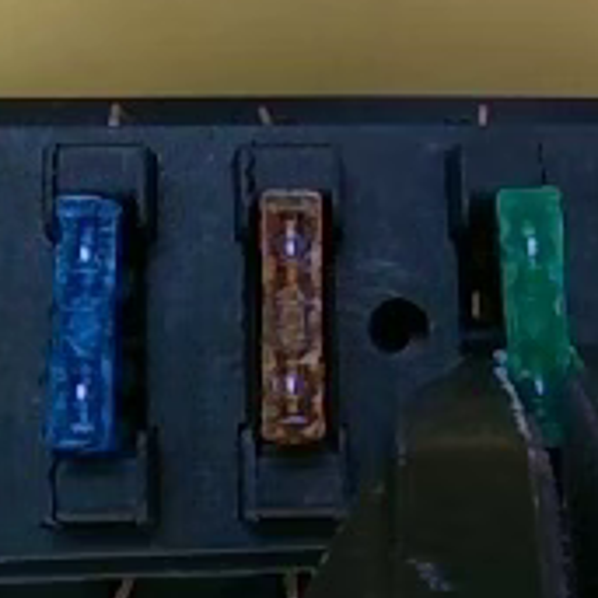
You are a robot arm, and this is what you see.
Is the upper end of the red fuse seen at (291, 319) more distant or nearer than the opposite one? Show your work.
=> Ends: upper (292, 193); lower (290, 445)
Axis, lower to upper (right, down, forward): x=0.01, y=-0.98, z=0.21
Result: more distant
